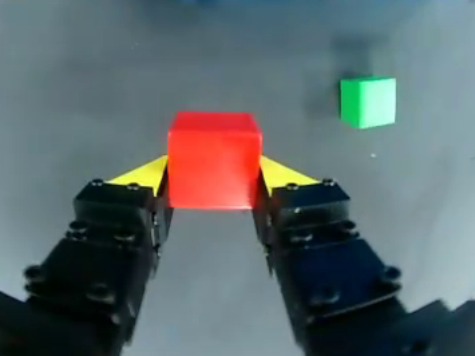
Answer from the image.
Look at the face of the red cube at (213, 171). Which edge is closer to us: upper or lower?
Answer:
The upper edge.
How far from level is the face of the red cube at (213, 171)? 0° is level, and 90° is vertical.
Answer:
1°.
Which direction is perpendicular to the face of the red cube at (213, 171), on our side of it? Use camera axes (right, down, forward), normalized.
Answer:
[0.09, 0.36, -0.93]
